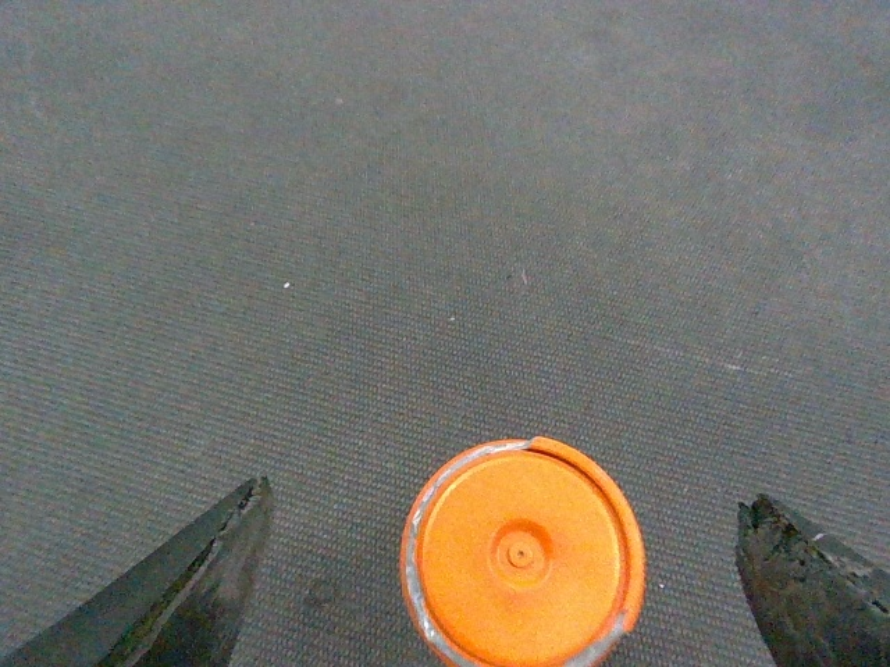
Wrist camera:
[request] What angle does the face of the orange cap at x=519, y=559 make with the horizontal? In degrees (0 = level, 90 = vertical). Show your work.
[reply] Normal (right, down, forward): (0.04, -0.41, -0.91)
Up: (0.04, -0.49, -0.87)
Result: 6 deg
